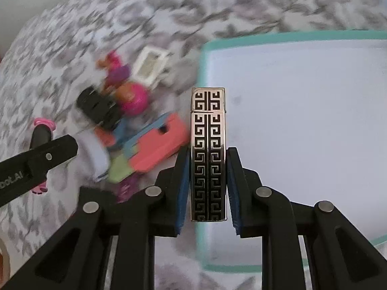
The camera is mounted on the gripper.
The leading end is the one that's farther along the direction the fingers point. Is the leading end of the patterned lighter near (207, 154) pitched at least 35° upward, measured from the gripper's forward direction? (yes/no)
yes

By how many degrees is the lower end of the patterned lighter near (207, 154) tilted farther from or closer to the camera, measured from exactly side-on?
5° closer to the camera

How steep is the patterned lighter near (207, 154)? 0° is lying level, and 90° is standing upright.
8°

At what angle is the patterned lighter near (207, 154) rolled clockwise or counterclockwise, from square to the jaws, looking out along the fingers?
3° counterclockwise

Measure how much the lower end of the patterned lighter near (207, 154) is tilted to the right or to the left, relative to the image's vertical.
2° to the right

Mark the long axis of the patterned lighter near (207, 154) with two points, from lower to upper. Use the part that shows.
(210, 221) and (204, 87)

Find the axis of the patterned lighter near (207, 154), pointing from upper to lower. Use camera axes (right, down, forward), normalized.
[0.03, 0.99, -0.12]

